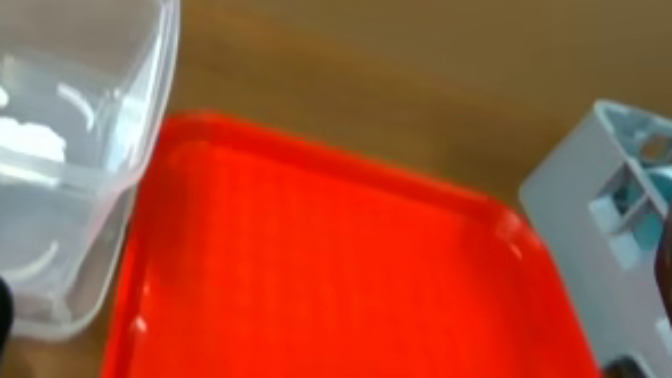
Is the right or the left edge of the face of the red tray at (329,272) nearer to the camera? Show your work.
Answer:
Normal (right, down, forward): [0.43, -0.65, -0.62]
Result: left
